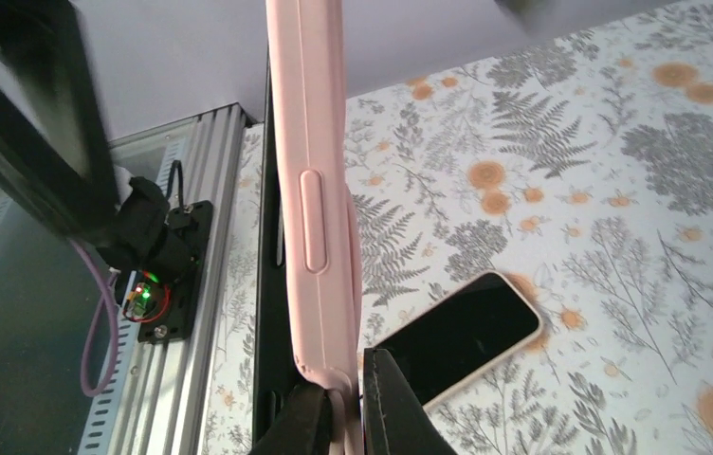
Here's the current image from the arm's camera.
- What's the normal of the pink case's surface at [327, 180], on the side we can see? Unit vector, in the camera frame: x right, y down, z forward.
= (0.08, 0.07, -0.99)
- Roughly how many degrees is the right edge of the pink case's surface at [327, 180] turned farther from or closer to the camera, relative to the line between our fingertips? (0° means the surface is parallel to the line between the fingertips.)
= farther by 5°
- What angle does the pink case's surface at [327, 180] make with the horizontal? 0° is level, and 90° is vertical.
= 43°
